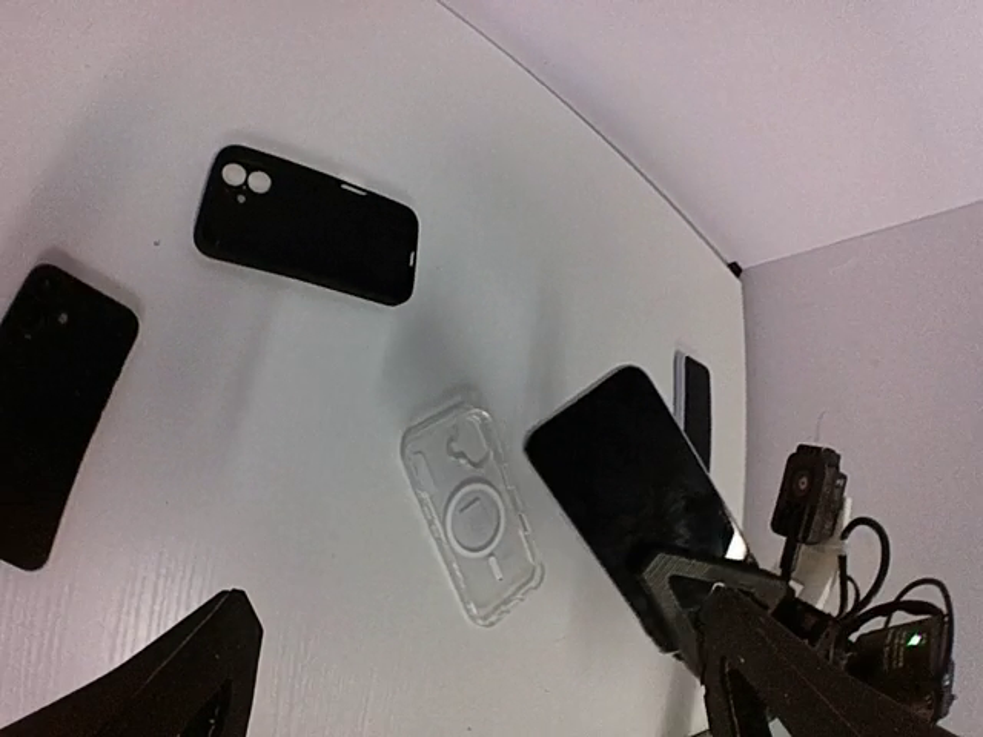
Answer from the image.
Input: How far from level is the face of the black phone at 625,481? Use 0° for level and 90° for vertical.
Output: 36°
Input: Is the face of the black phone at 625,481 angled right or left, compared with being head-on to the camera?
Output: right
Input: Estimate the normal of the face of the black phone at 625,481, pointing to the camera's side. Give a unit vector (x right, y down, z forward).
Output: [0.13, -0.01, -0.99]
